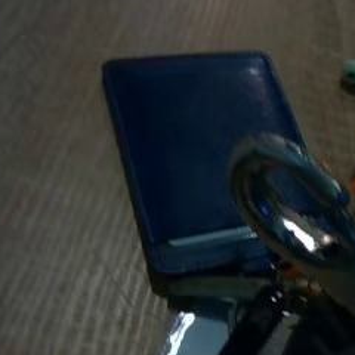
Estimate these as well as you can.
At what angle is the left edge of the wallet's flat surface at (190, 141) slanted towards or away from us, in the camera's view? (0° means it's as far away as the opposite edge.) 2° towards us.
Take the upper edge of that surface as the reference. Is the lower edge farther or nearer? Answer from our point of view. Nearer.
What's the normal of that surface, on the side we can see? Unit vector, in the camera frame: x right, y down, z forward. x=0.00, y=-0.59, z=-0.80
